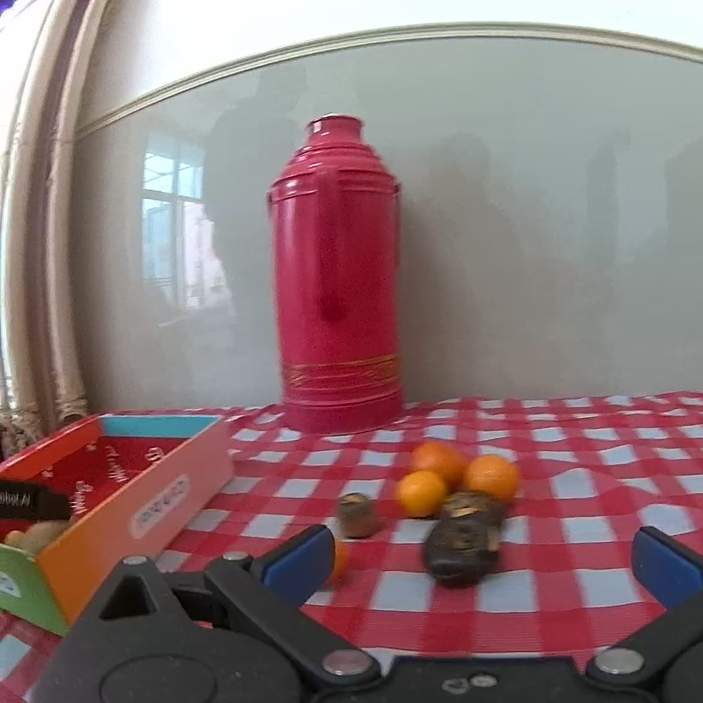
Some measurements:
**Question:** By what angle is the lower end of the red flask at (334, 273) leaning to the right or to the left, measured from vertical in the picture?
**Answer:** 1° right

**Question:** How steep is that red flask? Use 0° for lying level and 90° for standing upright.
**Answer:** 88°

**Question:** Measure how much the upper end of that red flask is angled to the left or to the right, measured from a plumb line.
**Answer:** 1° right

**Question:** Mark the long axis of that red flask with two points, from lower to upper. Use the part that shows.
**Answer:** (344, 432) and (337, 114)

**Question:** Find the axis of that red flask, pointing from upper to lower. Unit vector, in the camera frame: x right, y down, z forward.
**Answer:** x=0.06, y=0.99, z=0.16

